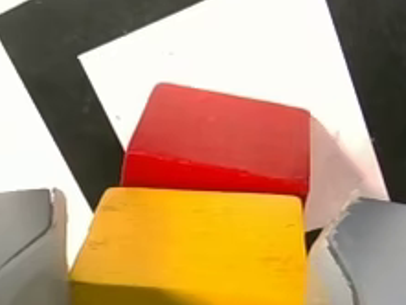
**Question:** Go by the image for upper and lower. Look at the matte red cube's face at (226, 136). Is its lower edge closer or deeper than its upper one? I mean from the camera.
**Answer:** Closer

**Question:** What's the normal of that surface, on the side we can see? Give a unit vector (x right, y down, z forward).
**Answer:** [0.16, -0.88, -0.45]

